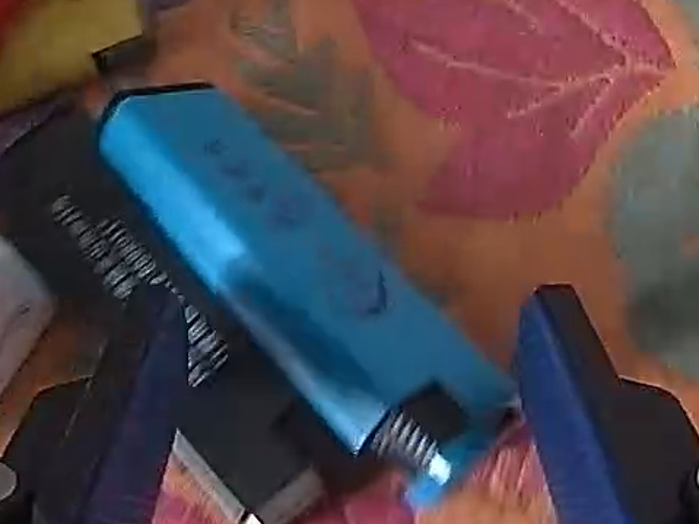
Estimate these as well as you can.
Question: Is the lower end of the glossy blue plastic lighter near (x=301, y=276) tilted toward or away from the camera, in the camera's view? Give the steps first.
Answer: Ends: lower (x=475, y=465); upper (x=134, y=81)
Axis, upper to lower (right, down, forward): x=0.64, y=0.69, z=-0.33
Result: toward

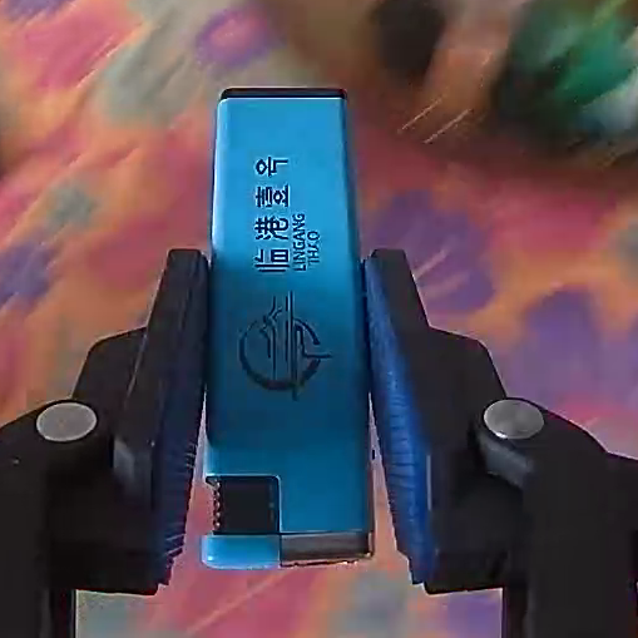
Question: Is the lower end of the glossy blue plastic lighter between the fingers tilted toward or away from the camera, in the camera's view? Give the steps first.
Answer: Ends: lower (x=289, y=570); upper (x=283, y=89)
Axis, upper to lower (right, down, forward): x=0.03, y=0.97, z=-0.25
Result: toward

